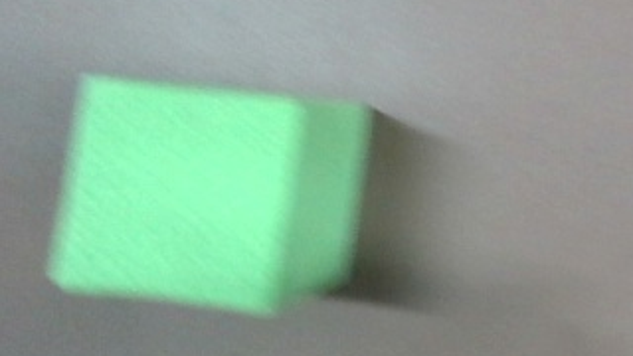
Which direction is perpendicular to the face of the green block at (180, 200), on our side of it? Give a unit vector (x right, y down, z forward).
x=-0.37, y=0.01, z=-0.93
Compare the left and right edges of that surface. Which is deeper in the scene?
Left.
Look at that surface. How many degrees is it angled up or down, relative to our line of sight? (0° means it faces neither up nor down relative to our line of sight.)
Down by 2 deg.
